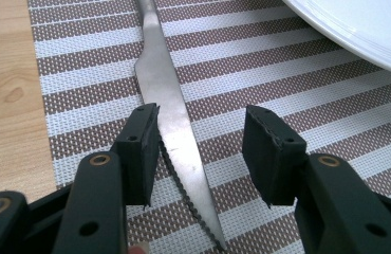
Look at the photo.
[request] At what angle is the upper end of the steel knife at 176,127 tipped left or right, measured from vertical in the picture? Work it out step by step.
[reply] Ends: upper 135,1; lower 217,251
Result: Left by 18 degrees.
